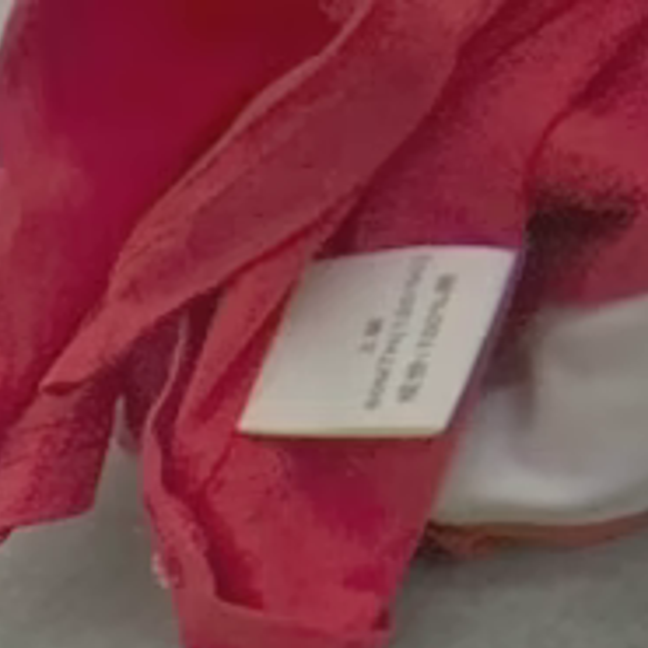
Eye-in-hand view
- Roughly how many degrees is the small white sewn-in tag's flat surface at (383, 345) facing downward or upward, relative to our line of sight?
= up by 18 degrees
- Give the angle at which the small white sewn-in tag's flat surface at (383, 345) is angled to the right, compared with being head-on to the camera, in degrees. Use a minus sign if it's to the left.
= -29
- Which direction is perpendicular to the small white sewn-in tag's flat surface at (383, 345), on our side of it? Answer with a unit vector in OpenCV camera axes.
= x=-0.49, y=-0.27, z=-0.83
